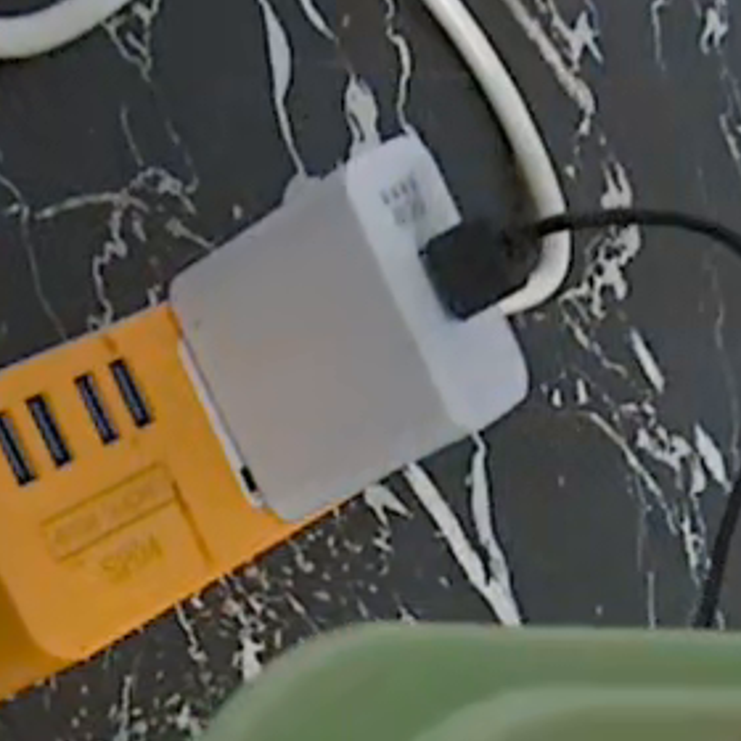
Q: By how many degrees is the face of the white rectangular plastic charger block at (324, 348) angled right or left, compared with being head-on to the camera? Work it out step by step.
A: Normal (right, down, forward): [-0.54, 0.27, -0.80]
Result: Left by 35 degrees
